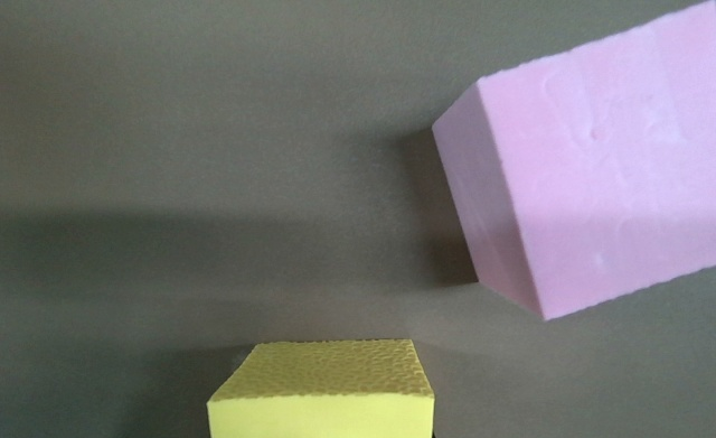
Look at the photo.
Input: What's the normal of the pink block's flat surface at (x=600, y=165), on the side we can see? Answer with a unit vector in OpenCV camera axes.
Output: [0.00, 0.01, -1.00]
